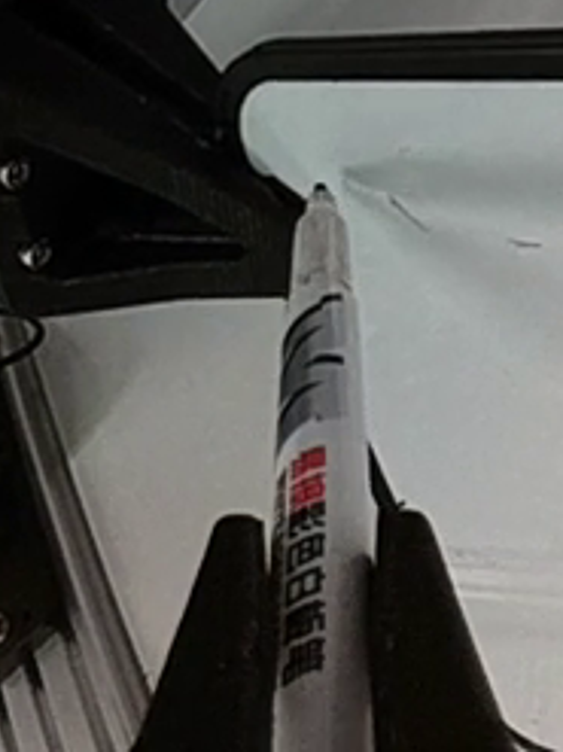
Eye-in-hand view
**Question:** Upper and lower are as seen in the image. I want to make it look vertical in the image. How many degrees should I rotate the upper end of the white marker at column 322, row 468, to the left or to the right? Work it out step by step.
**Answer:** Ends: upper column 319, row 187; lower column 325, row 750
Result: Turn it right by 1°.

